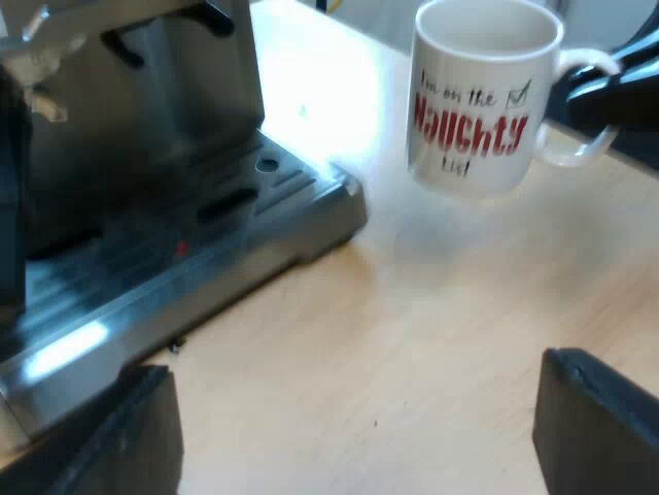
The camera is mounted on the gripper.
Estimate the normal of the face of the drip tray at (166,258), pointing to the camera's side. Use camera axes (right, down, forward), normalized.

[0.07, -0.73, -0.68]

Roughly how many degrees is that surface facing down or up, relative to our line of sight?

up by 46°

